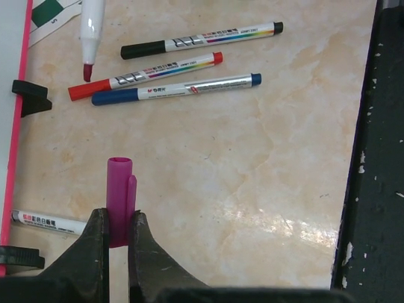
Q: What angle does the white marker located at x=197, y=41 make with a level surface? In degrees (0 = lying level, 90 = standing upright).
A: 0 degrees
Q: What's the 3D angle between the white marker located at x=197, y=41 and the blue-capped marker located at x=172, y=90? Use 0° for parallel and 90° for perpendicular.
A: 1 degree
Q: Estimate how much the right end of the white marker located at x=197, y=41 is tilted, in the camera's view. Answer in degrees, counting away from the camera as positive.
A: 0
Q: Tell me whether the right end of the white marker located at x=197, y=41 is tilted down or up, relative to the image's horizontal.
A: Up
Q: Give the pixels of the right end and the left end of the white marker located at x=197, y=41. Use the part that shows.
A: x=283, y=27 and x=120, y=53
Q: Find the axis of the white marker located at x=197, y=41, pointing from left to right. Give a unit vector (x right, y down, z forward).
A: x=1.00, y=-0.07, z=0.00
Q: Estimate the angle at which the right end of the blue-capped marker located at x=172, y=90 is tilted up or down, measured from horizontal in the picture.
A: Up by 7 degrees
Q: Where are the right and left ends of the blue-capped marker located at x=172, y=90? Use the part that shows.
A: x=261, y=79 and x=91, y=100
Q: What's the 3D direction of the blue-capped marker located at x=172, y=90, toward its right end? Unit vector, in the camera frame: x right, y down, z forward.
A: x=1.00, y=-0.07, z=0.02
